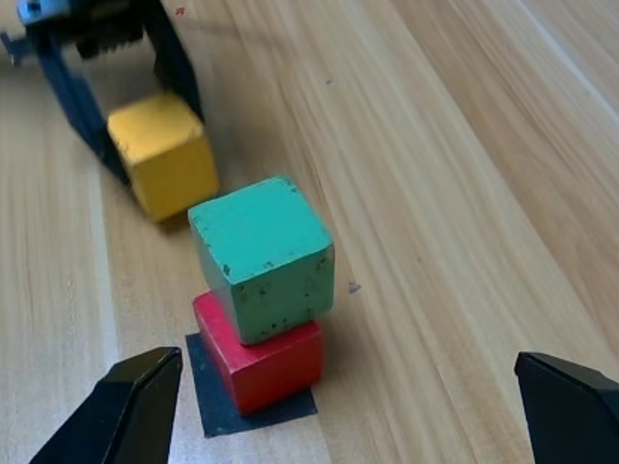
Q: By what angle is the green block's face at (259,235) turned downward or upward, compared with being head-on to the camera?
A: Up by 45 deg
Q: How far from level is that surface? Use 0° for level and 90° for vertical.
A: 2 deg
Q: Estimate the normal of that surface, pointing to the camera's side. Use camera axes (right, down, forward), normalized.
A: x=-0.05, y=-0.70, z=-0.71
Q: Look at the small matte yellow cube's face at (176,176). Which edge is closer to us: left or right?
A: Left
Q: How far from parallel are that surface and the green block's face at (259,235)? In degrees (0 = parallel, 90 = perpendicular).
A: 88 deg
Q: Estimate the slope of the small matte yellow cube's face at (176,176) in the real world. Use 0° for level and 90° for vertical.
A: 86 deg
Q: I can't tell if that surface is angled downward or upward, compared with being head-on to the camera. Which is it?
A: Down
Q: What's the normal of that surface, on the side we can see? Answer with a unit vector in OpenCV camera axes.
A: x=0.51, y=0.57, z=-0.64
